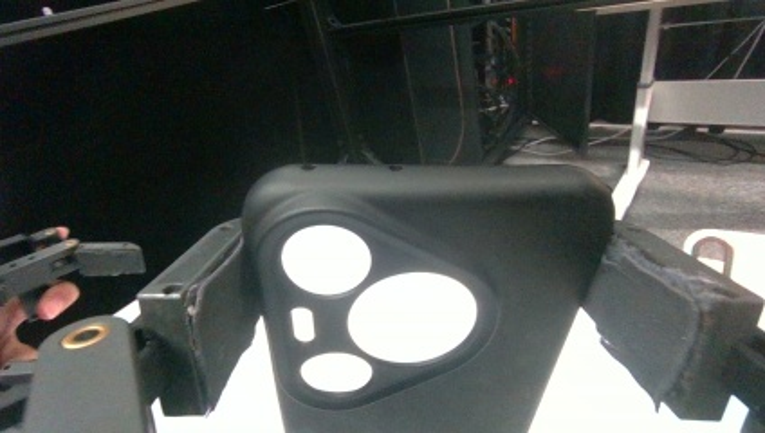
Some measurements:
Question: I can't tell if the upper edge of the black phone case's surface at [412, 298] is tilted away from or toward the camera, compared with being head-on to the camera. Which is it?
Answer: Toward

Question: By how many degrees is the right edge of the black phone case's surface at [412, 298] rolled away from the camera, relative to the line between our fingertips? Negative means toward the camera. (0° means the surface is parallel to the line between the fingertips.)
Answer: 3

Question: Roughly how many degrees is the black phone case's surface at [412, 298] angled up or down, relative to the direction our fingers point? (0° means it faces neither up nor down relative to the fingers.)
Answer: Down by 4°

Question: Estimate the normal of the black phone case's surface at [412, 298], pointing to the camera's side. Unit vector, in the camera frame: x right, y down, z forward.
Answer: [0.06, 0.38, -0.92]

